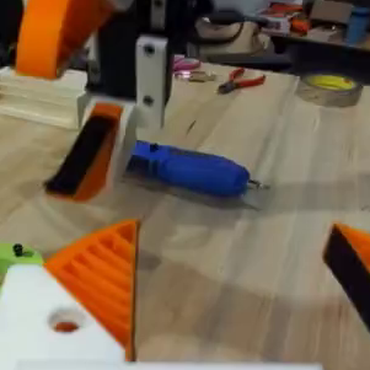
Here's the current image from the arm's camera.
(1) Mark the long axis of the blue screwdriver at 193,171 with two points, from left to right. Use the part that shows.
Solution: 130,155 and 259,188
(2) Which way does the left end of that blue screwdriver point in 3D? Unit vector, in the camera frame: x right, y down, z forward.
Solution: [-0.93, -0.25, 0.27]
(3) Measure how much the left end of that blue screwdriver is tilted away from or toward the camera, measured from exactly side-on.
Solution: away from the camera by 16 degrees
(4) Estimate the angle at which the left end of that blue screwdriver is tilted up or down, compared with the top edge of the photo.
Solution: up by 14 degrees
